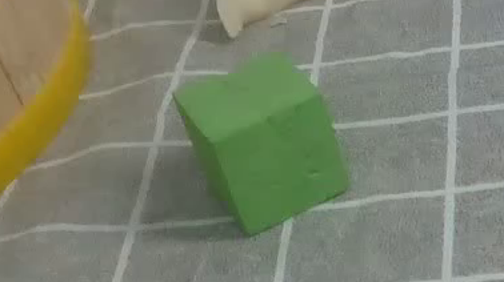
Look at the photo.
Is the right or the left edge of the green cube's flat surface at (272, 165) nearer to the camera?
left
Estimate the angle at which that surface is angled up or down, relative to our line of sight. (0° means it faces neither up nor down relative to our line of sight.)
down by 30 degrees
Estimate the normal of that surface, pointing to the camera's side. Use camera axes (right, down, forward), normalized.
x=0.33, y=0.45, z=-0.83
